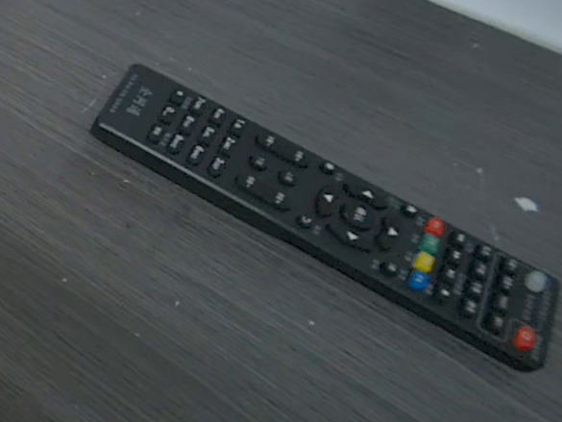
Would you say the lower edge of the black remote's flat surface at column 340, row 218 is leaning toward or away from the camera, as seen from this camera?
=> Toward
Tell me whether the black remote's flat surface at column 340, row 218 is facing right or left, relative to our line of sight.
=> Right
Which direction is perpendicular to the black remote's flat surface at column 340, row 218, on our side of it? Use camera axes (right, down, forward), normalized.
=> (0.51, -0.50, -0.69)
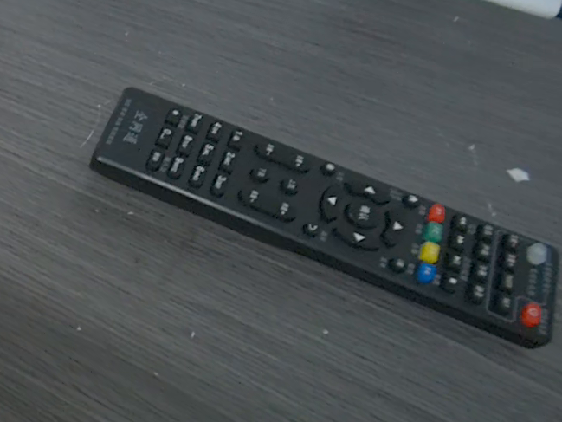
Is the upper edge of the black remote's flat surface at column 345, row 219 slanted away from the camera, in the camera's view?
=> Yep
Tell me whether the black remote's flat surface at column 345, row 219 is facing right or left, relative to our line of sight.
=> Right
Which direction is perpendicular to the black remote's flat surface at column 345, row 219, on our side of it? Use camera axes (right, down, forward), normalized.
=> (0.46, -0.55, -0.70)
